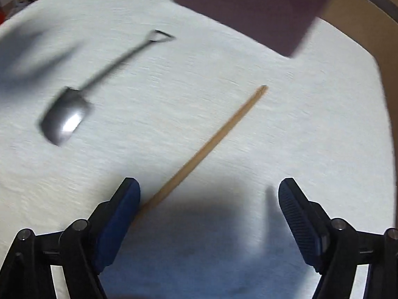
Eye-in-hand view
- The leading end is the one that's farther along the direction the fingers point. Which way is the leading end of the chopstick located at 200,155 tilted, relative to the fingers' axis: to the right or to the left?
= Right.
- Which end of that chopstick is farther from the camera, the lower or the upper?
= Upper.
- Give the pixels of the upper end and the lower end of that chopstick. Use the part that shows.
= 267,86 and 133,221
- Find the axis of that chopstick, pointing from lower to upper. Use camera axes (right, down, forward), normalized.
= (0.64, -0.63, 0.44)
